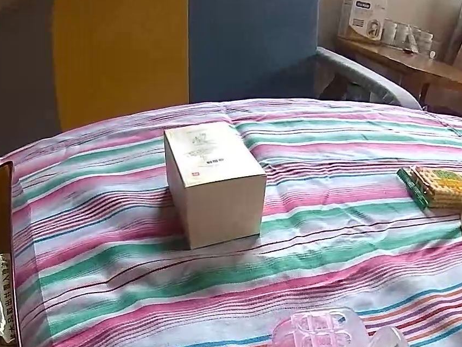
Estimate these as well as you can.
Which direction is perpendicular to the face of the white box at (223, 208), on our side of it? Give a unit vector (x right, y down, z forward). (0.29, 0.43, -0.86)
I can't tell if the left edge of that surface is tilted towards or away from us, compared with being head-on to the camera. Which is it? Towards
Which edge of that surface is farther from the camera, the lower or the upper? Lower
